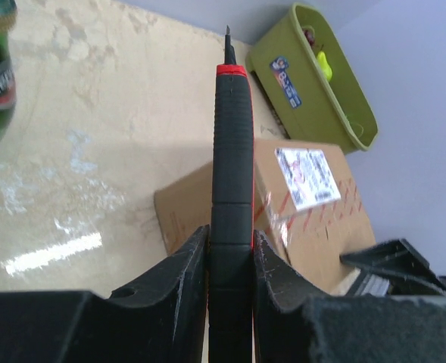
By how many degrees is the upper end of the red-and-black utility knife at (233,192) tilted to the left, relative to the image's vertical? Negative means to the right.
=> 0
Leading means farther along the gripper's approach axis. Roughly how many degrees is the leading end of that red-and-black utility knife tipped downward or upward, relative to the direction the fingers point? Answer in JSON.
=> {"direction": "up", "degrees": 34}
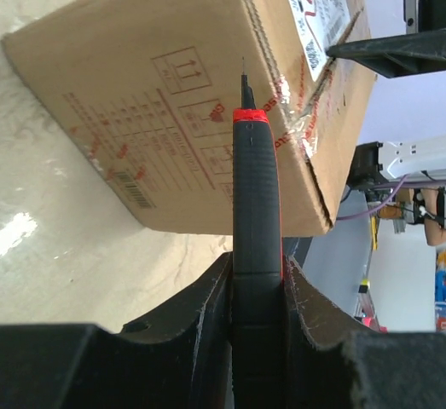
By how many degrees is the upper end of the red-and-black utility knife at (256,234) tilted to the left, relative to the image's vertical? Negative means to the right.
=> 1
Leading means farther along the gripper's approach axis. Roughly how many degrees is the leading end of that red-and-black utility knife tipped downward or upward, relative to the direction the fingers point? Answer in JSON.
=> {"direction": "up", "degrees": 28}
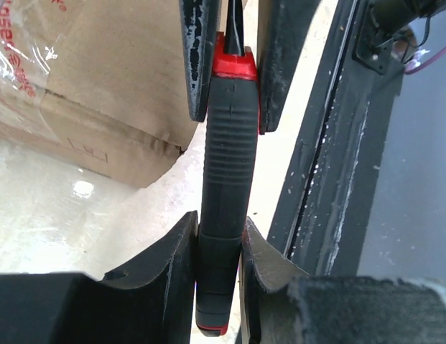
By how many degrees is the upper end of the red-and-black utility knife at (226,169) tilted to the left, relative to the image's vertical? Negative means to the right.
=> -4
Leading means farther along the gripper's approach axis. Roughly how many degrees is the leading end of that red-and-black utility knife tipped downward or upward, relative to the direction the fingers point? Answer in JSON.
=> {"direction": "up", "degrees": 68}
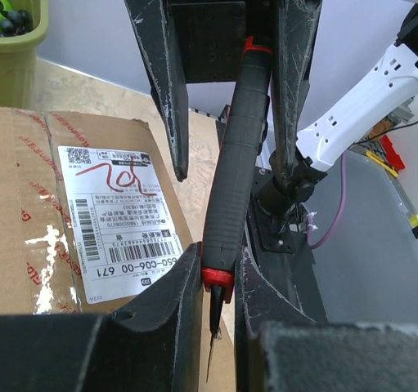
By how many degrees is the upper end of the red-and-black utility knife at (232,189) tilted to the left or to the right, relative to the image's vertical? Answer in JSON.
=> {"direction": "right", "degrees": 10}
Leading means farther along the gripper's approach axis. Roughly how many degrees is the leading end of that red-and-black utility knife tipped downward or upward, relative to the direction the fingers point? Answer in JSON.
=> {"direction": "up", "degrees": 22}
